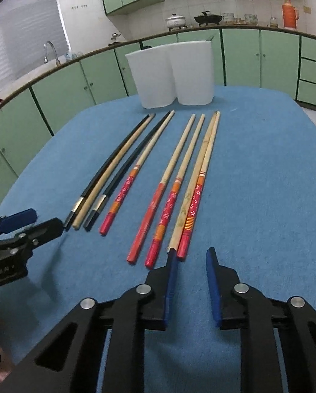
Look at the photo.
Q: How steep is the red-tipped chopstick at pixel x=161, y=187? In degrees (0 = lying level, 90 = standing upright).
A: 0°
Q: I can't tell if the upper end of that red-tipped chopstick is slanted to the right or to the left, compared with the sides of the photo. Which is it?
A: to the right
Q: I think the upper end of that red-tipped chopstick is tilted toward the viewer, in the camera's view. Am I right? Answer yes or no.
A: no
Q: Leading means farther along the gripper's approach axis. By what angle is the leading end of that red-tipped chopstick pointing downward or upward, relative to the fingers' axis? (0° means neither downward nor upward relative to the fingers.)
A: upward by 38°
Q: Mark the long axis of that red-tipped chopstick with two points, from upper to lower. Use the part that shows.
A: x=195, y=114 and x=131, y=263
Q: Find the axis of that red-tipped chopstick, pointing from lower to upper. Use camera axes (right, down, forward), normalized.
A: (0.32, -0.75, 0.58)
